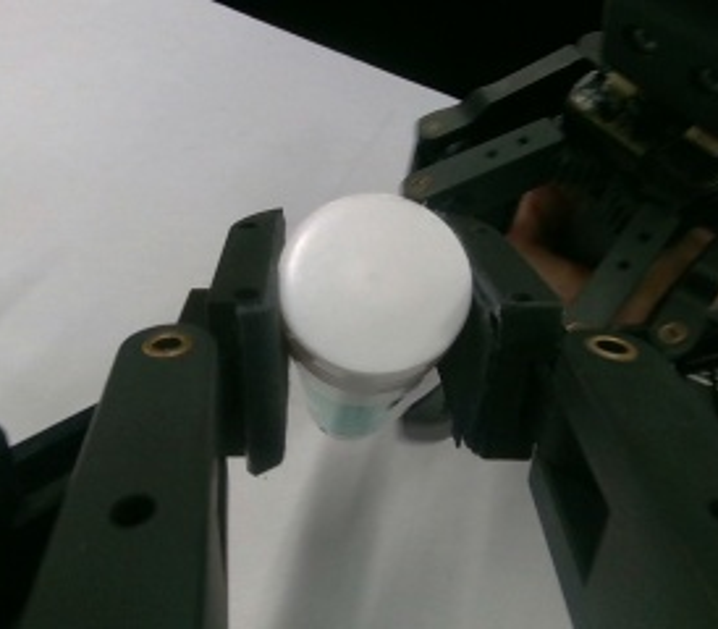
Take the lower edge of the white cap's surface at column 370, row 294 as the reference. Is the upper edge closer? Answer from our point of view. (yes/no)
no

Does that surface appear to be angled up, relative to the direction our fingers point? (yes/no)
yes

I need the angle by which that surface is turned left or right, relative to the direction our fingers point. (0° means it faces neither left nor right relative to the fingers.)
left by 1 degree

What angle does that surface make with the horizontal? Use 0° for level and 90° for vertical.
29 degrees

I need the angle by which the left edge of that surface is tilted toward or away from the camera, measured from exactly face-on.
toward by 4 degrees

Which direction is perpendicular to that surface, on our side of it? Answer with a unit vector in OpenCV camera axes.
(0.05, -0.29, -0.96)

